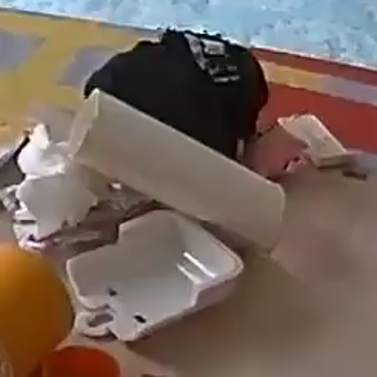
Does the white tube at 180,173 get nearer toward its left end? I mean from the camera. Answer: yes
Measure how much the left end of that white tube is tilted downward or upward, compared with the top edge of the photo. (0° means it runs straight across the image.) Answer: upward by 28°
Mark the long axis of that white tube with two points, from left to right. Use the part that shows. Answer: 76,119 and 283,229
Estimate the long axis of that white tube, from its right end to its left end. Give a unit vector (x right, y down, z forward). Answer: (-0.86, -0.45, -0.24)
